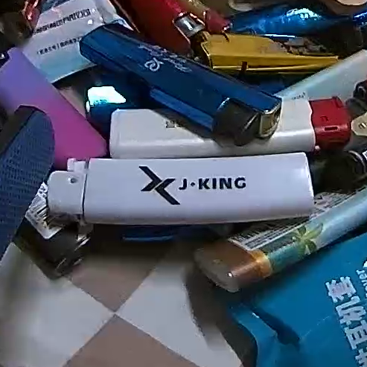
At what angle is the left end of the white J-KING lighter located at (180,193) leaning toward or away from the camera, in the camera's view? away by 3 deg
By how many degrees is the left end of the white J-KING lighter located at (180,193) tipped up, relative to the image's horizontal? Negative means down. -1
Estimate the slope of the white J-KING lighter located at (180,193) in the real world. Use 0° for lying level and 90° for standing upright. 7 deg
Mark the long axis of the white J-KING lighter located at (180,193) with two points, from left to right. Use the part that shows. (46,190) and (313,184)
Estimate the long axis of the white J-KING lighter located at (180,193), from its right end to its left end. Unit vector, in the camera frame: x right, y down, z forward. [-1.00, 0.04, 0.04]
